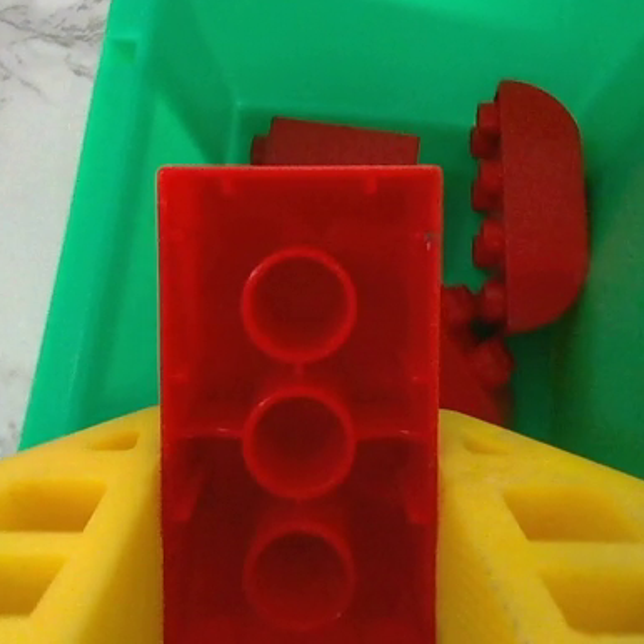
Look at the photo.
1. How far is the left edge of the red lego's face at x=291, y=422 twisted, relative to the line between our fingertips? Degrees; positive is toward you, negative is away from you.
0
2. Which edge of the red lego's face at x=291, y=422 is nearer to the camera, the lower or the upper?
upper
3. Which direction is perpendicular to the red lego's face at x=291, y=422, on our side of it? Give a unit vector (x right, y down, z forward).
[0.03, 0.13, -0.99]
